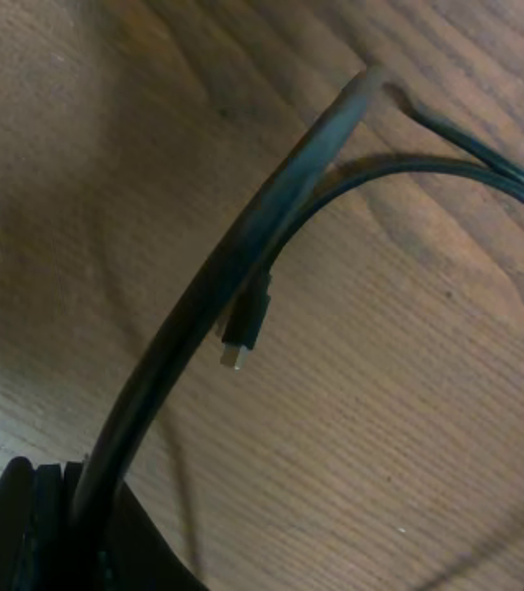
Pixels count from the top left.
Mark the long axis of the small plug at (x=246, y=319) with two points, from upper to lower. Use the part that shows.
(x=263, y=271) and (x=229, y=366)

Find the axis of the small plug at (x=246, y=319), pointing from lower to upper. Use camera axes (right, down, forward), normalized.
(0.32, -0.94, 0.08)

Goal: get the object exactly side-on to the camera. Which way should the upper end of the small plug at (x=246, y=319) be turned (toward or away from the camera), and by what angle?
Turn it toward the camera by 2°.

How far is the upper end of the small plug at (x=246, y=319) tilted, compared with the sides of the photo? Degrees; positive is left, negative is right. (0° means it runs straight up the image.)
-20

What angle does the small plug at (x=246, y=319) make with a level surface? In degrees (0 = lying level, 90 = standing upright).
1°.

